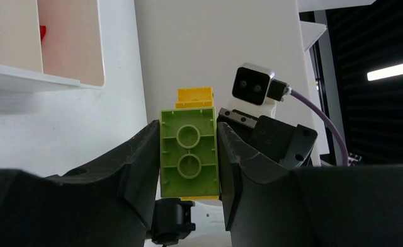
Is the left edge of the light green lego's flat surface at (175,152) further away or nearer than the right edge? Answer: Further away.
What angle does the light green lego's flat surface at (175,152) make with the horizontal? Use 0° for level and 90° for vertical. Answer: 87 deg.
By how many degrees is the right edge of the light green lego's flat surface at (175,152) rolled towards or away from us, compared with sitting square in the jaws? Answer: 4 deg towards us.
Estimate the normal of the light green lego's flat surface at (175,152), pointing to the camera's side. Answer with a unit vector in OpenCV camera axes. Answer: x=-0.07, y=-0.22, z=-0.97
